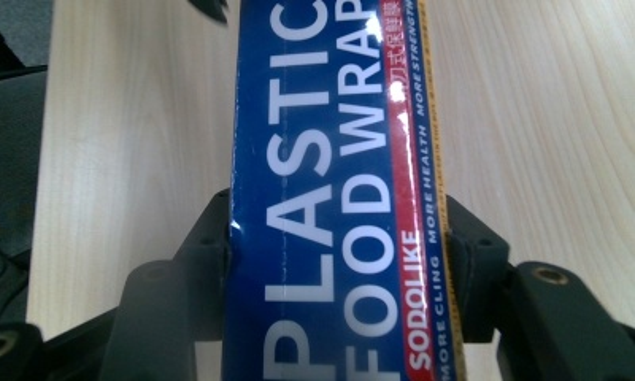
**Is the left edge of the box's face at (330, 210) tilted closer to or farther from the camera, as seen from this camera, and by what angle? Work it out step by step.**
Normal (right, down, forward): (-0.10, -0.26, -0.96)
Result: Farther by 3°.

